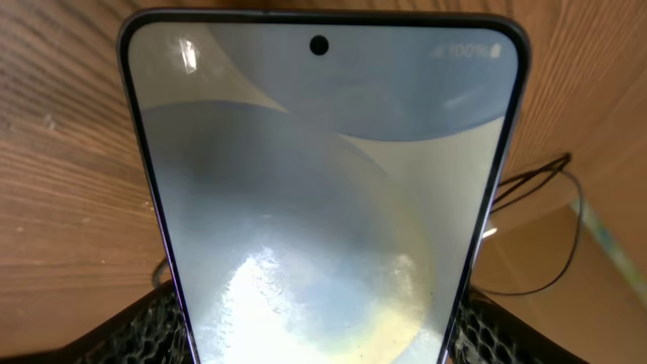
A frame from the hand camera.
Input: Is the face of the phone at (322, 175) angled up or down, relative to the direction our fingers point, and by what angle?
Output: 1 degree down
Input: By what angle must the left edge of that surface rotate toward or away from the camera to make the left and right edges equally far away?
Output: 0 degrees
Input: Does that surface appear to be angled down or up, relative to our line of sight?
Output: Down
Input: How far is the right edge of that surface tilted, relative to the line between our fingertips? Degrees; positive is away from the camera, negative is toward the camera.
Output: 1
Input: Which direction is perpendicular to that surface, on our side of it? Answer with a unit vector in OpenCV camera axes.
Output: x=0.00, y=0.45, z=-0.89
